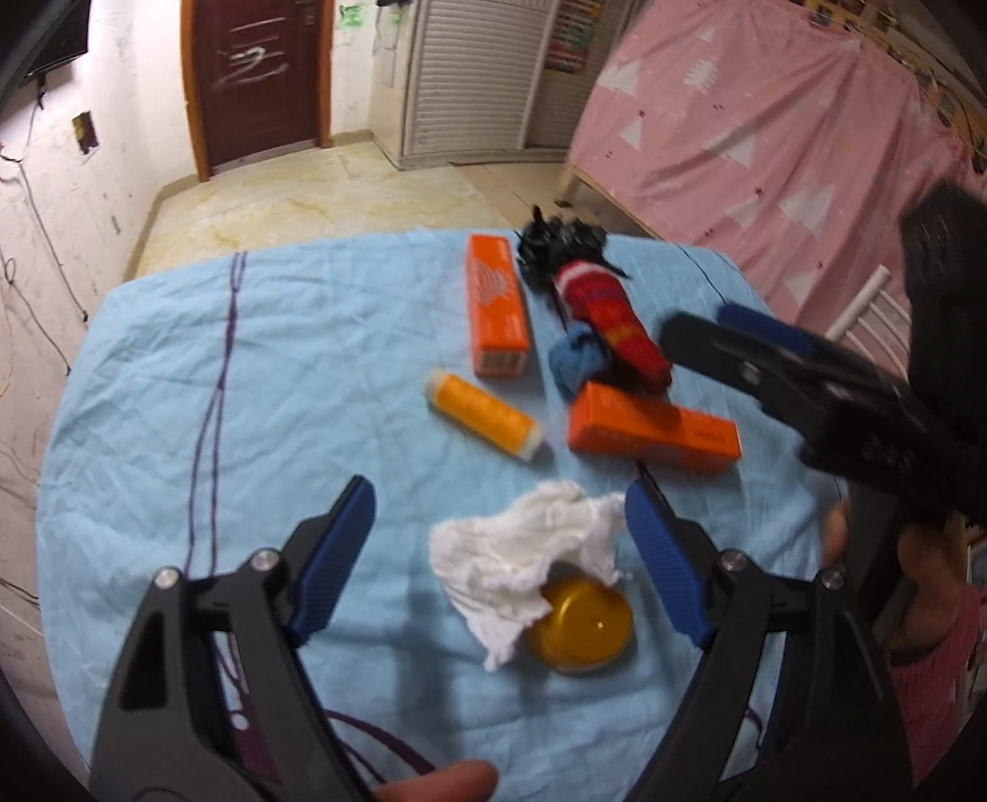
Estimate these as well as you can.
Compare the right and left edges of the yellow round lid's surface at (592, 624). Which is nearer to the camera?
the left edge

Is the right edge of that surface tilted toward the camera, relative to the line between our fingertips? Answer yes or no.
no

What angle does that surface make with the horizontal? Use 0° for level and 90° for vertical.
1°

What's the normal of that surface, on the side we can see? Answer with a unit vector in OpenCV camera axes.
x=0.17, y=-0.52, z=-0.84

